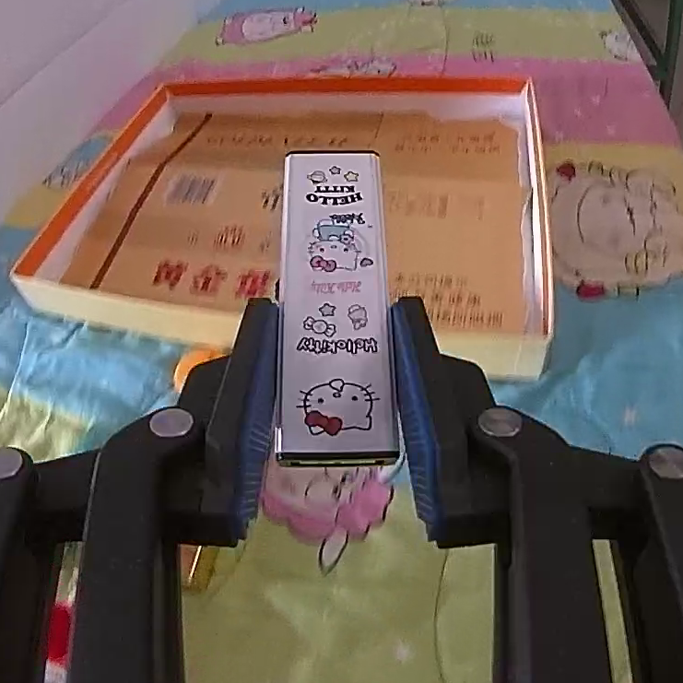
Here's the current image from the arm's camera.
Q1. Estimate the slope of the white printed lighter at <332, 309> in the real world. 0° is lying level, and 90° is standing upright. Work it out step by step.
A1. Ends: upper <327, 151>; lower <338, 465>
Axis, lower to upper (right, down, forward): (-0.04, -0.94, 0.34)
Up: (-0.13, -0.57, -0.81)
Result: 16°

